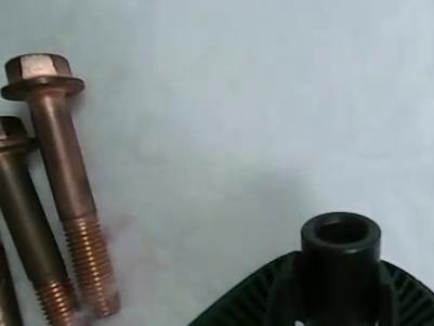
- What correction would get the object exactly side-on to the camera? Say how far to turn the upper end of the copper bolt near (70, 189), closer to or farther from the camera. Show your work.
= Ends: upper (33, 54); lower (106, 316)
Axis, lower to upper (right, down, forward): [-0.22, -0.97, 0.02]
Result: Turn it closer to the camera by 1 deg.
